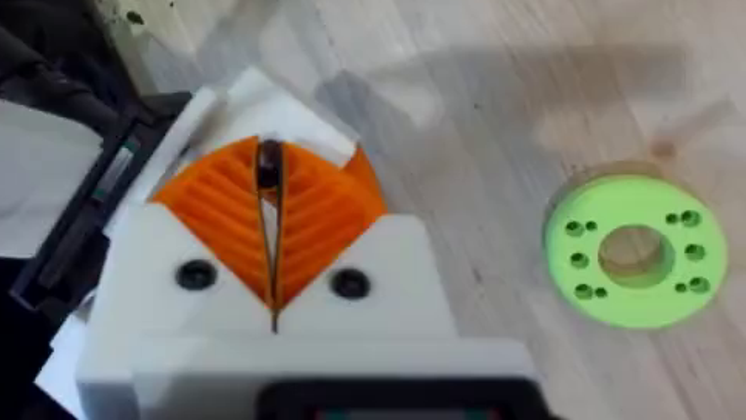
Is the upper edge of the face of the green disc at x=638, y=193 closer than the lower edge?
yes
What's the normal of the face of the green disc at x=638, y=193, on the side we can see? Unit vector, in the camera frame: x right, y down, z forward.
[-0.11, 0.24, -0.97]
